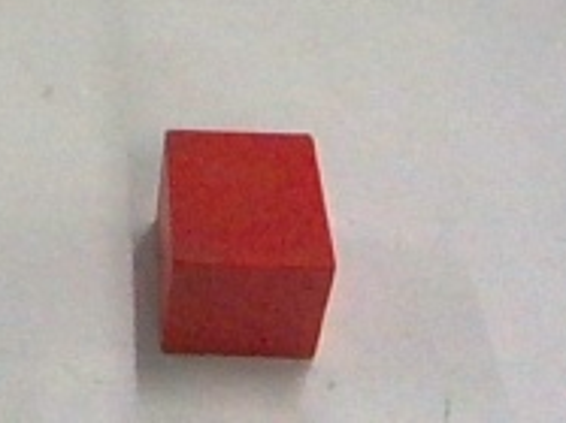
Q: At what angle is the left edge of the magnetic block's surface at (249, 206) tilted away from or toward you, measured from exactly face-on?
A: 5 degrees toward me
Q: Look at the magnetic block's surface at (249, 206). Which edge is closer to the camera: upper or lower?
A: the lower edge
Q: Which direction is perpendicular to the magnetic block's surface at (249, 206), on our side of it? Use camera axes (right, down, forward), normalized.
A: (0.08, -0.63, -0.78)
